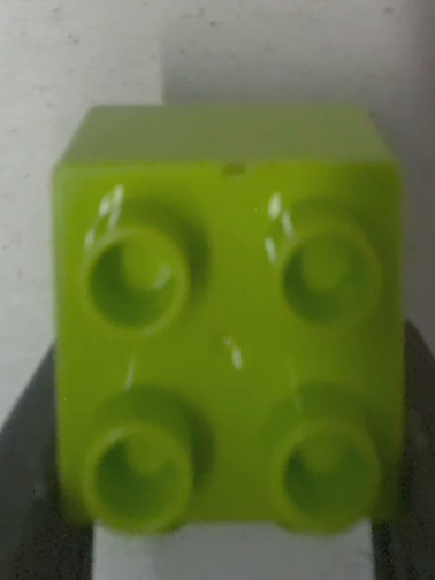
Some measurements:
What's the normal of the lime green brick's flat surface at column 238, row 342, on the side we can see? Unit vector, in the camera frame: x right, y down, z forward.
[0.04, 0.40, -0.91]
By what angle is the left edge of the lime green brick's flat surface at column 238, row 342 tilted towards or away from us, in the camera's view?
towards by 4 deg
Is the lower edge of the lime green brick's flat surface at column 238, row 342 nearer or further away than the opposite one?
further away
